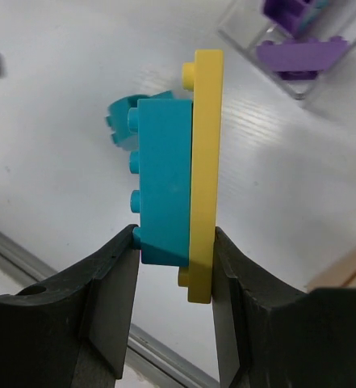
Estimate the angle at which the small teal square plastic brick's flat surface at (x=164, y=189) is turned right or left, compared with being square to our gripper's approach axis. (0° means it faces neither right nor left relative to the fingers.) 6 degrees left
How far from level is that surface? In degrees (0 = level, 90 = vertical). 18 degrees
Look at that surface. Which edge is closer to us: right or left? right
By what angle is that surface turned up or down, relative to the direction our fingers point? 35 degrees up
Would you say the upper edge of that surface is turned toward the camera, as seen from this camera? yep
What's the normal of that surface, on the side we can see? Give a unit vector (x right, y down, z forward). (-0.13, 0.27, -0.95)
